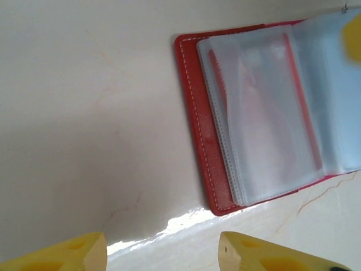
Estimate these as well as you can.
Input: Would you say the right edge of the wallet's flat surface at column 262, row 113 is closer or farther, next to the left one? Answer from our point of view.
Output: Farther
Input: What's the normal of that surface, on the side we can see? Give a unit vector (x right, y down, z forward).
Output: [0.26, -0.02, -0.97]
